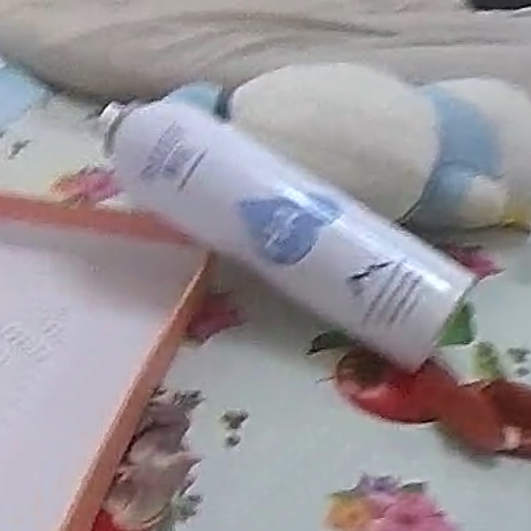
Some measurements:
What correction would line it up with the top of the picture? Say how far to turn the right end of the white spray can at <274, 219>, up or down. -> turn it up by 32 degrees
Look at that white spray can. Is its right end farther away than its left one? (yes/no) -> no
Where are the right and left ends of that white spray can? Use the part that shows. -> <446, 330> and <104, 113>
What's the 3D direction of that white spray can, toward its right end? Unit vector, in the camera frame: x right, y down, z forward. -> (0.82, 0.53, -0.24)
